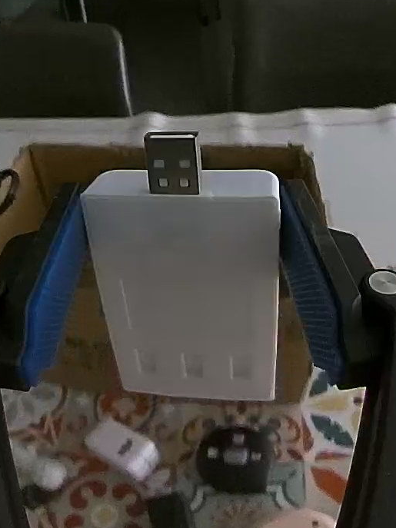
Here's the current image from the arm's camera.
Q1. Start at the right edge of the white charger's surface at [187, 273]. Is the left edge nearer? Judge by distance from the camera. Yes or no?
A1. No.

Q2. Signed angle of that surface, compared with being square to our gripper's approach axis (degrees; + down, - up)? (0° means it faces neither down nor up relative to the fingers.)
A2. -11

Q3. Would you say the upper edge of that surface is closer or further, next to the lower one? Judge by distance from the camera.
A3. Closer.

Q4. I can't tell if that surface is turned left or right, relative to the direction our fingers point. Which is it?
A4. Left.

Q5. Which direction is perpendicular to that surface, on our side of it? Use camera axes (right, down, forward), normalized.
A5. x=-0.15, y=0.45, z=-0.88

